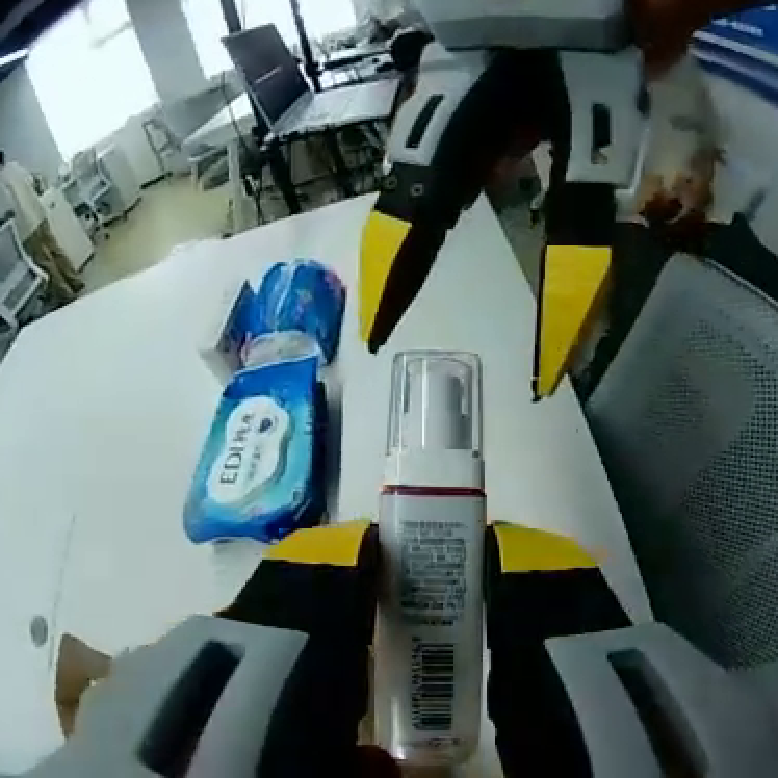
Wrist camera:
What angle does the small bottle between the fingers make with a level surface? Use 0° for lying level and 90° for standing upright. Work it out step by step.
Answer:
Ends: upper <431, 353>; lower <431, 764>
Axis, lower to upper (right, down, forward): x=0.05, y=-0.89, z=0.45
Up: x=-0.28, y=-0.60, z=-0.75
Result: 10 deg
